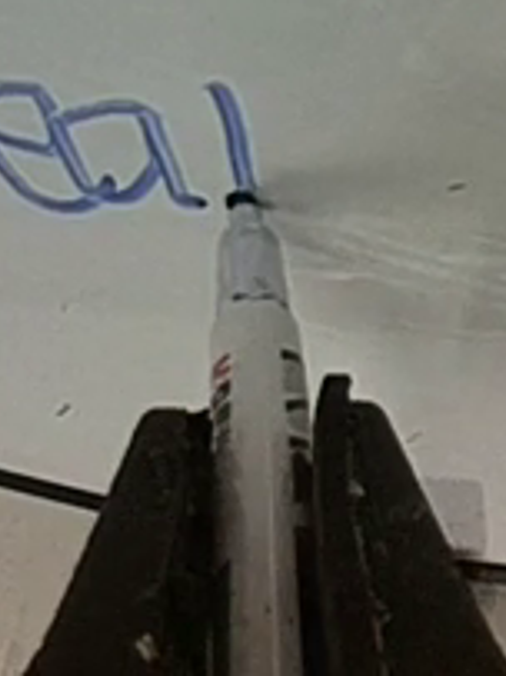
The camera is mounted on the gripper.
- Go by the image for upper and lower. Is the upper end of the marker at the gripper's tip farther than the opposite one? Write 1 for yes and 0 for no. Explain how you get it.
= Ends: upper <249, 191>; lower <264, 675>
Axis, lower to upper (right, down, forward): x=-0.01, y=-0.44, z=0.90
Result: 1
